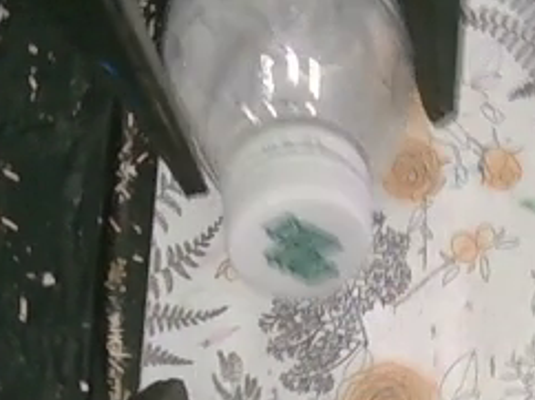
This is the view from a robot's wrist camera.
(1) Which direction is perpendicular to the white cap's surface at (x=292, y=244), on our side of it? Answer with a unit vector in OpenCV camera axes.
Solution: (-0.01, 0.58, -0.81)
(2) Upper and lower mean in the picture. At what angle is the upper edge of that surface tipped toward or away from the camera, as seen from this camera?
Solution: 38 degrees toward the camera.
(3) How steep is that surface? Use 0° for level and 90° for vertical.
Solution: 53 degrees.
